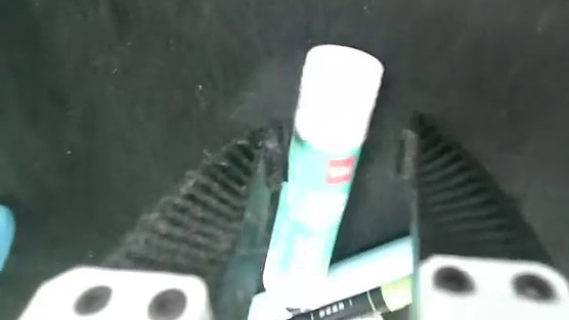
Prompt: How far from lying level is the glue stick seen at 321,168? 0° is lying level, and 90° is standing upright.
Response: 2°

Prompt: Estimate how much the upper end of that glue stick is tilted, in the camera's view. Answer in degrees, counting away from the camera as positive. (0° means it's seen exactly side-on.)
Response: -37

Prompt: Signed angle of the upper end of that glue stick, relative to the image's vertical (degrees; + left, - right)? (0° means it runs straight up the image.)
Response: -14

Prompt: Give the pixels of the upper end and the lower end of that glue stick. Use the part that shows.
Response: 350,47 and 287,305

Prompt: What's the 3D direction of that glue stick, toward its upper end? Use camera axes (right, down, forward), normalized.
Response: x=0.17, y=-0.81, z=-0.55

